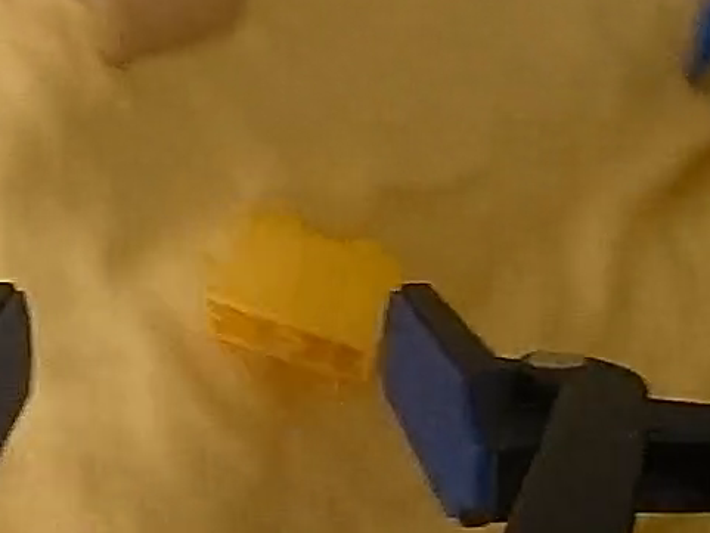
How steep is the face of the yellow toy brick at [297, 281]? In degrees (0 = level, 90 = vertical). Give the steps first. Normal (right, down, forward): (0.08, -0.46, -0.88)
Up: (0.05, -0.44, -0.90)
Result: 2°.
